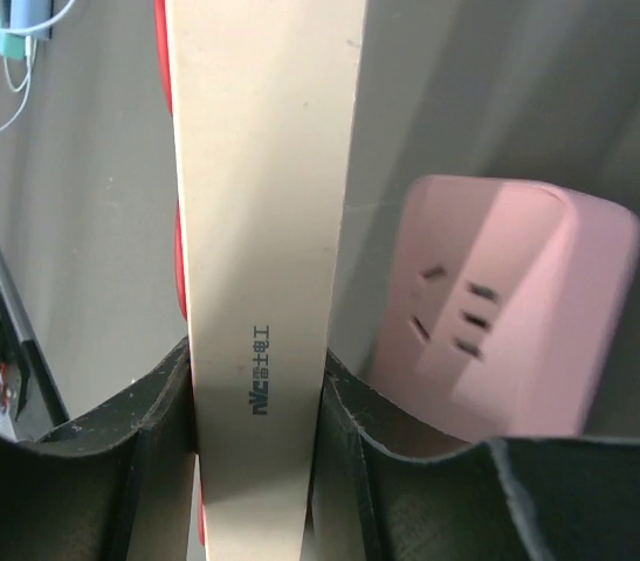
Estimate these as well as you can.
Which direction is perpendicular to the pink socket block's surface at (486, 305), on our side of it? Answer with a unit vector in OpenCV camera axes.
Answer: x=-0.81, y=-0.04, z=-0.59
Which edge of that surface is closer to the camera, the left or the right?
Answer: Right.
